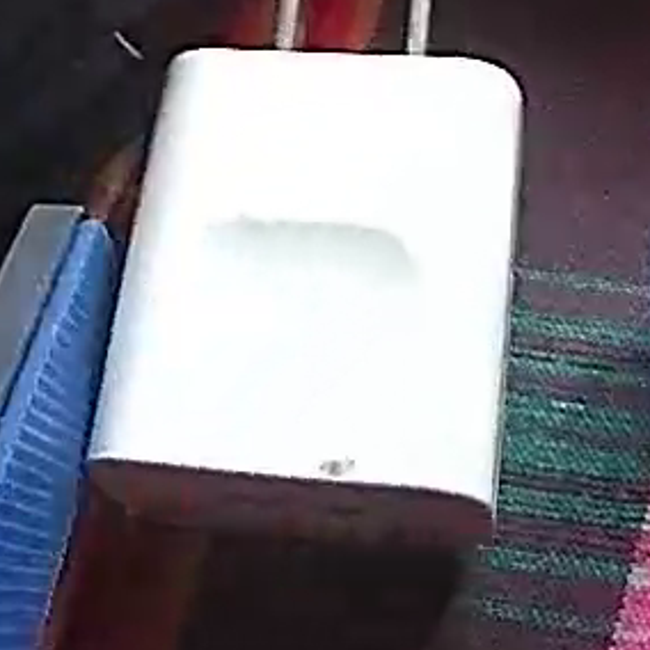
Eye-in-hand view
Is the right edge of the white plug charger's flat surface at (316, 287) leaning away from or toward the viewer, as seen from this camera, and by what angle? toward by 4°
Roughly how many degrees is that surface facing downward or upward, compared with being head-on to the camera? up by 24°
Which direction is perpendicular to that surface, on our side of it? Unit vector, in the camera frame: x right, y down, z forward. (-0.06, -0.39, -0.92)
